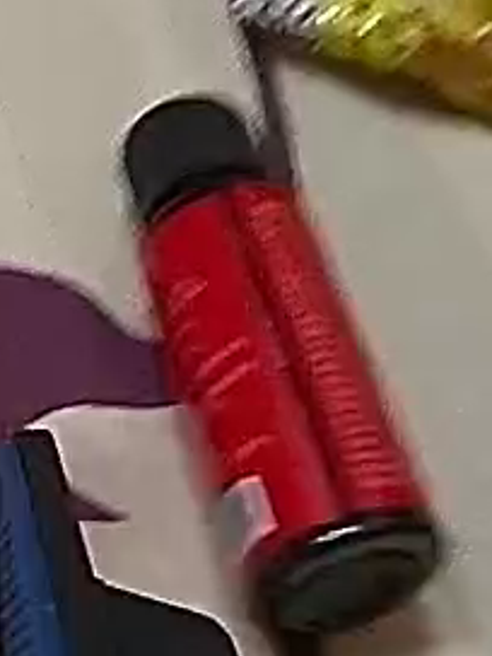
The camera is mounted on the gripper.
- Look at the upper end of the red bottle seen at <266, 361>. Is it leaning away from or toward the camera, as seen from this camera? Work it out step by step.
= Ends: upper <167, 102>; lower <357, 622>
Axis, lower to upper (right, down, forward): (-0.28, -0.75, 0.59)
Result: away
